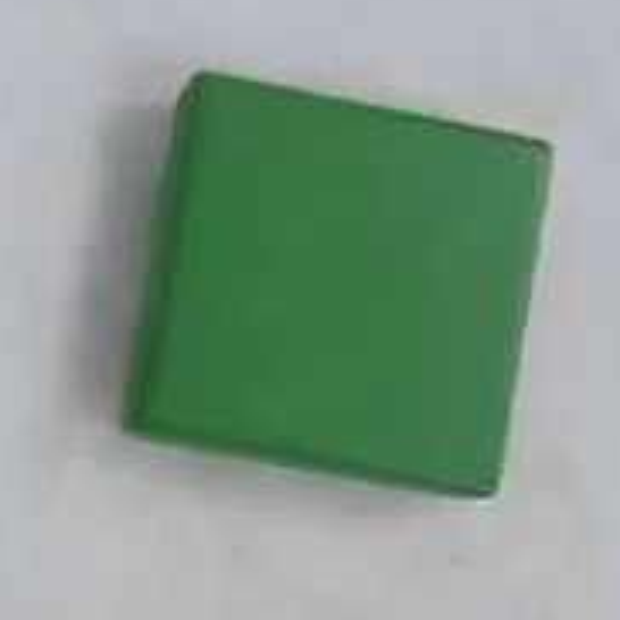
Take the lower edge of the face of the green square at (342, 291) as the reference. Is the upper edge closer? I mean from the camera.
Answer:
nope
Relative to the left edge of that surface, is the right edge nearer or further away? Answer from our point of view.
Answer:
further away
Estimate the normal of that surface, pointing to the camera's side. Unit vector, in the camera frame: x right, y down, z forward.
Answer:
[0.29, -0.14, -0.95]
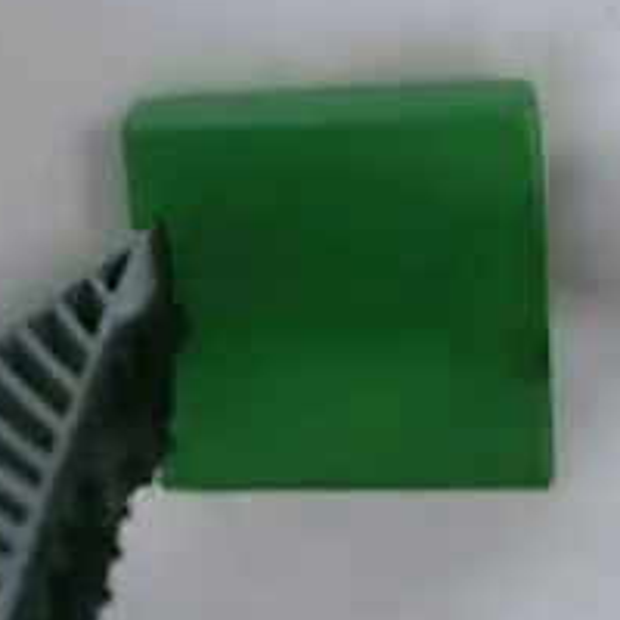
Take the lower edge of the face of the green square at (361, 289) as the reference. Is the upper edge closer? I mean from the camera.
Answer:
yep
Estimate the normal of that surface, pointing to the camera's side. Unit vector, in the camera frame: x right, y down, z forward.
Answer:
[-0.08, 0.42, -0.90]
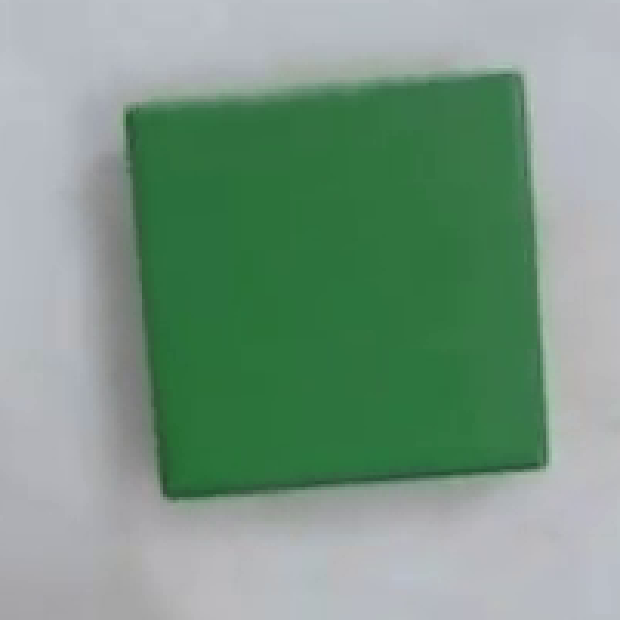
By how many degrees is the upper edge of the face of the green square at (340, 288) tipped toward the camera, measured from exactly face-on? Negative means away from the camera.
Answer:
-5
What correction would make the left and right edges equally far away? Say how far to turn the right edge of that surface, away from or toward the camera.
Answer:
turn it away from the camera by 2°
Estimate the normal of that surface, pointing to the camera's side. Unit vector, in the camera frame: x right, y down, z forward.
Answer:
[-0.05, -0.07, -1.00]
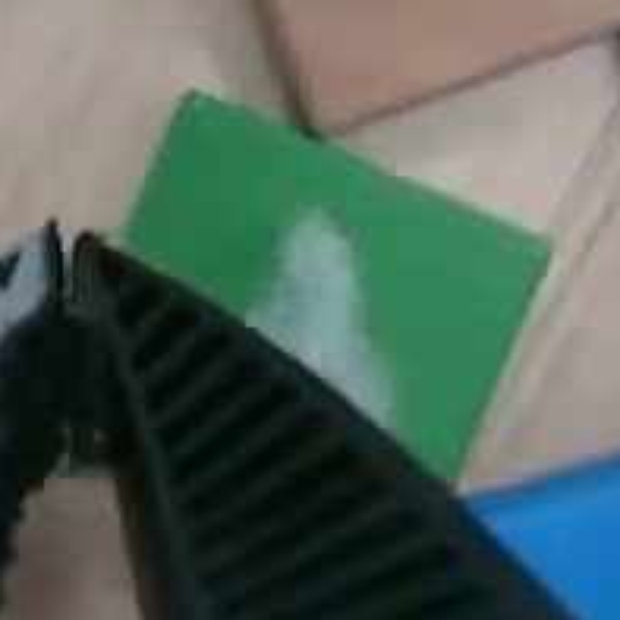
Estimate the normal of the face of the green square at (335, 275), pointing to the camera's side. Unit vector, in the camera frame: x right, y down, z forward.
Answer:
[0.02, 0.13, -0.99]
